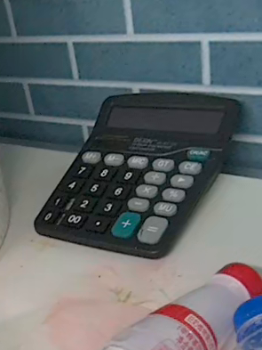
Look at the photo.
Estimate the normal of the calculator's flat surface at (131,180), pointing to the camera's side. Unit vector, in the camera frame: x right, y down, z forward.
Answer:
(-0.20, -0.72, -0.67)
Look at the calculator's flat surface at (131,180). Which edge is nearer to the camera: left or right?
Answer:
Right
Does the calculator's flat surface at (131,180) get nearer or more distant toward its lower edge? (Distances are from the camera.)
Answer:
Nearer
